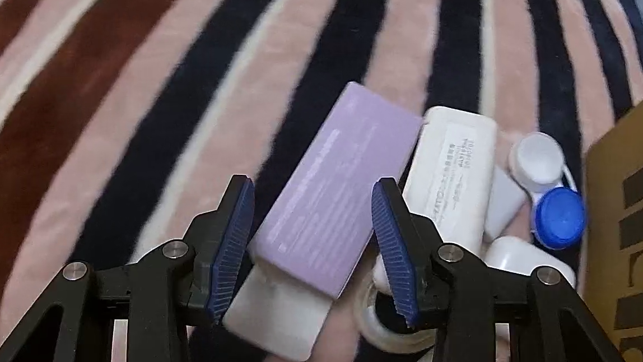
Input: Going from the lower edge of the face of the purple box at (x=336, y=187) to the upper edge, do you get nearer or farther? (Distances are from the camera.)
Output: Farther.
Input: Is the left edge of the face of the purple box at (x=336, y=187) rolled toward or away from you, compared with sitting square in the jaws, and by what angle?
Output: Toward by 1°.
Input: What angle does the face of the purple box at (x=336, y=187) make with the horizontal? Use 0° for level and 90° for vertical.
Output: 2°.
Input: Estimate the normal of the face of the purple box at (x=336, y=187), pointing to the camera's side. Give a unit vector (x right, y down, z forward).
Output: x=0.05, y=-0.30, z=-0.95
